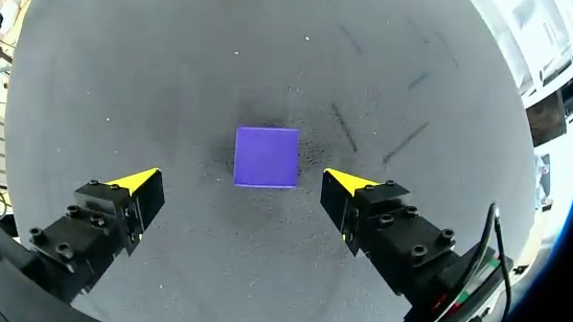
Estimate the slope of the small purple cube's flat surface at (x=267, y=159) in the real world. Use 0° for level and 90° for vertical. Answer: 1°
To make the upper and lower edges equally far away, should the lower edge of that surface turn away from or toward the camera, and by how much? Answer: Turn it away from the camera by 4°
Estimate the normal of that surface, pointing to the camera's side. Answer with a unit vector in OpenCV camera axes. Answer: (0.12, -0.05, -0.99)
